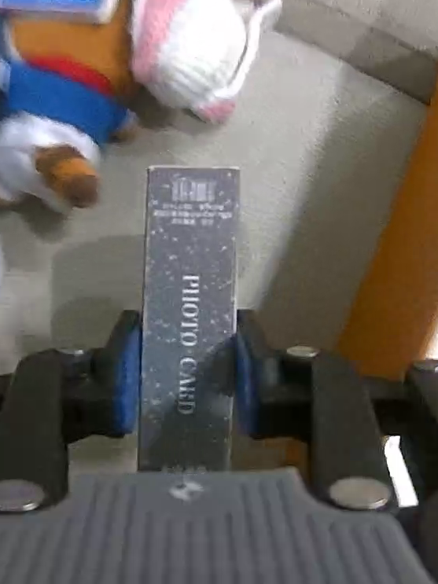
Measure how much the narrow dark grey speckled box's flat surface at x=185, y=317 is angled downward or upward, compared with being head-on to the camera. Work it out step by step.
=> Normal (right, down, forward): (0.04, 0.01, -1.00)
Result: down by 3 degrees
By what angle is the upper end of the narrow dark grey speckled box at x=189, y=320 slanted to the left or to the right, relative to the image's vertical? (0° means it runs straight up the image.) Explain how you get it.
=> Ends: upper x=194, y=167; lower x=184, y=472
Result: right by 2 degrees
